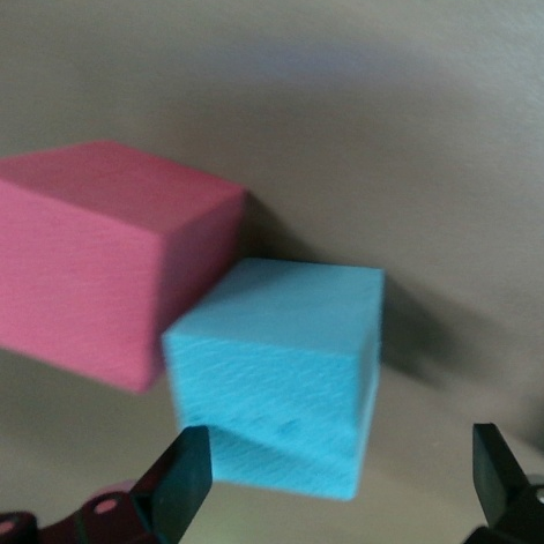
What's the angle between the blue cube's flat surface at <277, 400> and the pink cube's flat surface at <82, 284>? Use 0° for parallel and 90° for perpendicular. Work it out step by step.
Normal (right, down, forward): (-0.35, 0.39, -0.85)
Other normal: (-0.33, 0.36, -0.87)
Result: 2 degrees
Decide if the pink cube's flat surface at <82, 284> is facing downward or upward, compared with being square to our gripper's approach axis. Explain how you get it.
Normal (right, down, forward): (-0.33, 0.36, -0.87)
Fingers: (0.21, -0.12, 0.97)
Result: down
